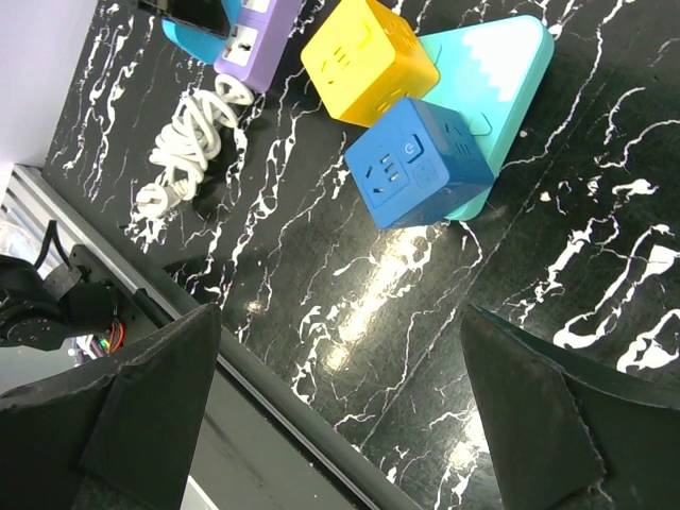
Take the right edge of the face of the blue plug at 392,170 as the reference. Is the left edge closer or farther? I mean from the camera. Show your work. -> Normal (right, down, forward): [-0.69, 0.10, -0.72]
Result: Farther.
